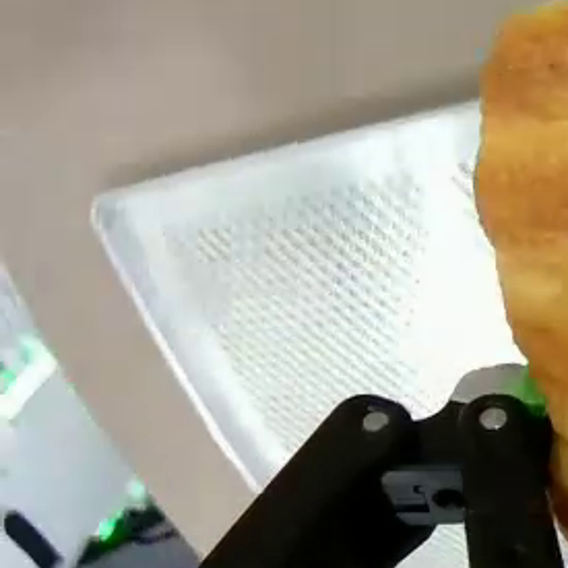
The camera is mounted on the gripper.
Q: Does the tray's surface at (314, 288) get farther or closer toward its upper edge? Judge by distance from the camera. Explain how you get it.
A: Normal (right, down, forward): (-0.37, 0.55, -0.75)
Result: closer
